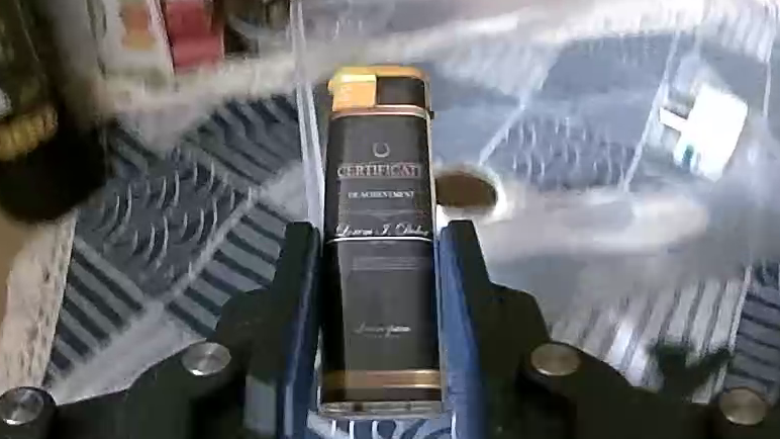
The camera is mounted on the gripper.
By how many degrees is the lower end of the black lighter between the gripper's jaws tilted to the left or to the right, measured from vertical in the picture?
1° right

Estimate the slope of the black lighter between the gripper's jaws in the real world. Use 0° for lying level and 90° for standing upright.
14°

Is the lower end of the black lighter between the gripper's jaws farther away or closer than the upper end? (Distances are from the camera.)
Closer

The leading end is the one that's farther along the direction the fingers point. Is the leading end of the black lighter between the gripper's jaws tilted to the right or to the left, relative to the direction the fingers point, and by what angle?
1° left

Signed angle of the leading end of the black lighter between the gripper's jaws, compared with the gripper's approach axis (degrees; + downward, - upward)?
-34

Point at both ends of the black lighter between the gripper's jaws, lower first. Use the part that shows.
column 381, row 415 and column 377, row 65

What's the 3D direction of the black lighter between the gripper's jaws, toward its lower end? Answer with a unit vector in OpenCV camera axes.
x=0.02, y=0.88, z=-0.47

